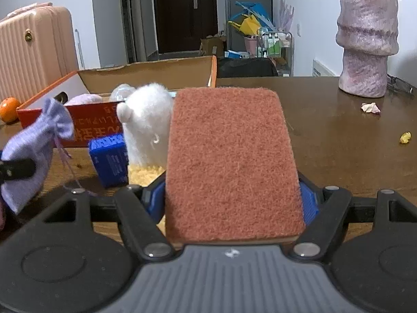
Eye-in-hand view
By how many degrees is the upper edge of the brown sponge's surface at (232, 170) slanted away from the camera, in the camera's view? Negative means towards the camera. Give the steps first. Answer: Normal (right, down, forward): (0.00, -0.49, -0.87)
Result: 26
